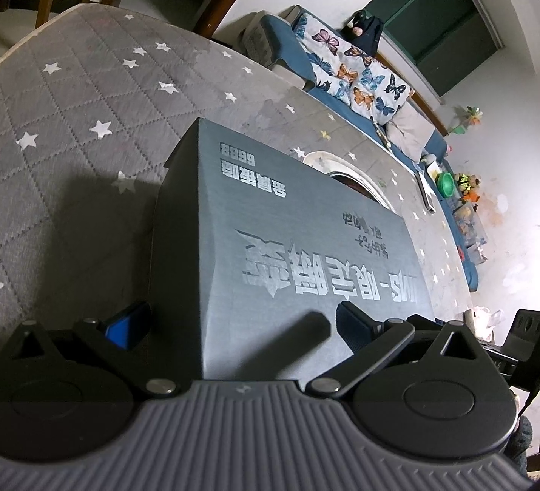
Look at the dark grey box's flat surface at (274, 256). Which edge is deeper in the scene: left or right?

The right edge

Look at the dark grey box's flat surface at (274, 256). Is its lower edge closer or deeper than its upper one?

Closer

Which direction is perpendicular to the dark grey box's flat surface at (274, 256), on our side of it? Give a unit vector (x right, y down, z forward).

x=0.59, y=-0.43, z=-0.68

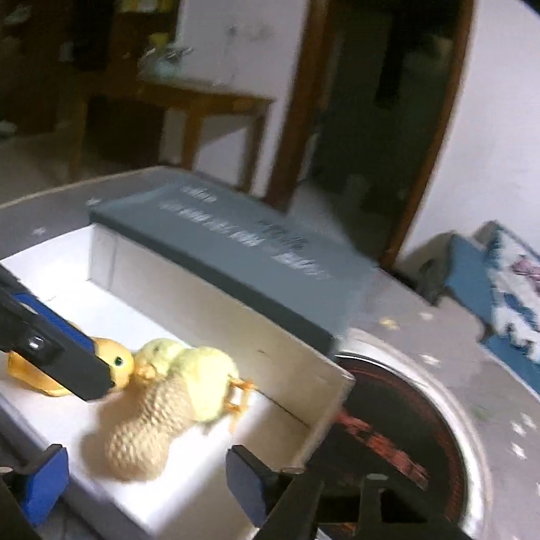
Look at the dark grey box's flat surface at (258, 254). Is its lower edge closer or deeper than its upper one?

Closer

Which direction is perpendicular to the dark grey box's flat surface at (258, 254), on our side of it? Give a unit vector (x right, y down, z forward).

x=0.29, y=-0.83, z=-0.47

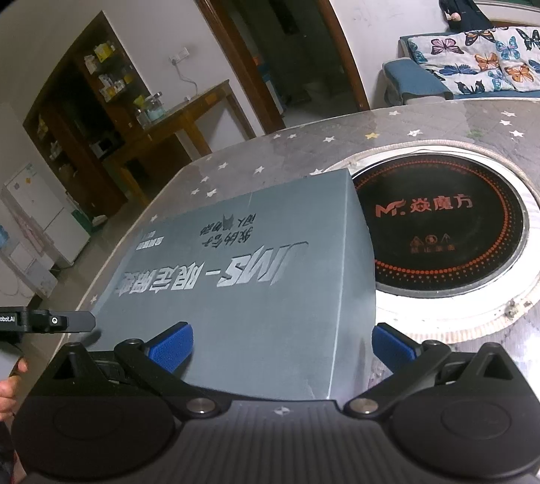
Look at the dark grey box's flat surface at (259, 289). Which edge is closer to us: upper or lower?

The lower edge

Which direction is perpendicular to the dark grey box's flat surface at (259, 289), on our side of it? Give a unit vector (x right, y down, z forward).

x=-0.44, y=-0.67, z=-0.59

